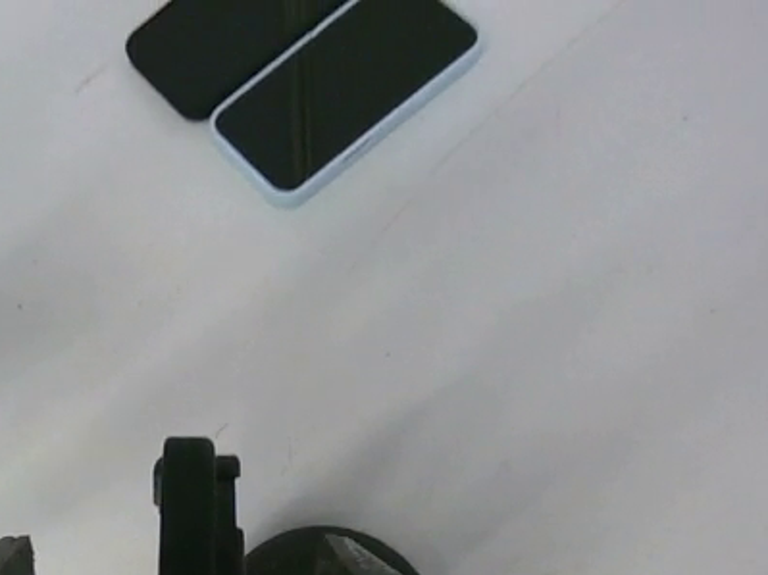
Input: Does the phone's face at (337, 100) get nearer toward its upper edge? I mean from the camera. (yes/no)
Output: no
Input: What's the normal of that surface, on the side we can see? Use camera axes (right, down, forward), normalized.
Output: [0.06, -0.41, -0.91]
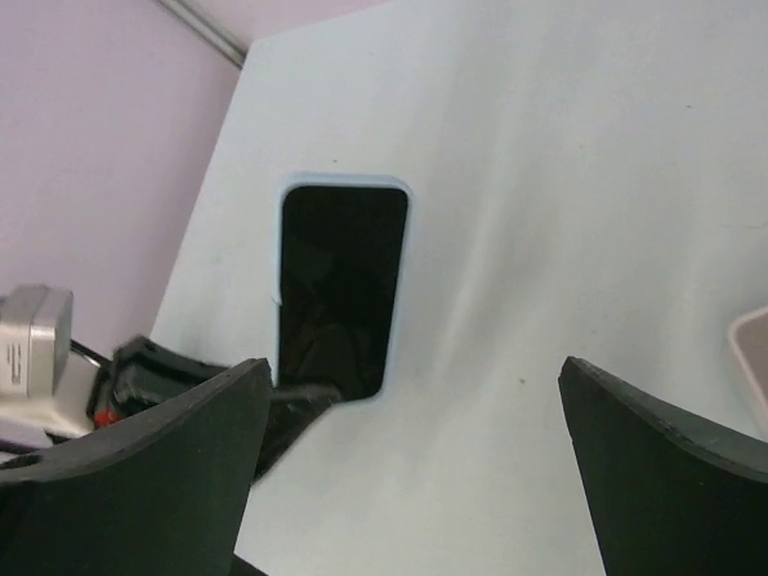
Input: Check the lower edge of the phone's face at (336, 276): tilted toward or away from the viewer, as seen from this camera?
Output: away from the viewer
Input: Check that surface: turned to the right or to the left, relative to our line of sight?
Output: to the right
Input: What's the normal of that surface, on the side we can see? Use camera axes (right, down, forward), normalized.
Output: [0.40, 0.46, -0.79]
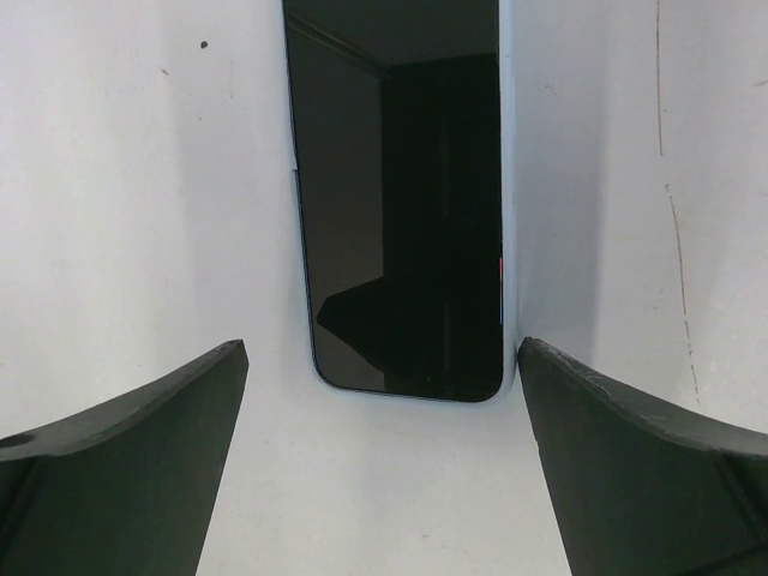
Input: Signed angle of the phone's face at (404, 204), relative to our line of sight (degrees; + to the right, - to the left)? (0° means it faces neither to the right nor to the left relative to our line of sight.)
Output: -17
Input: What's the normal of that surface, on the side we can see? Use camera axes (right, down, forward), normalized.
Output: [-0.33, 0.18, -0.93]
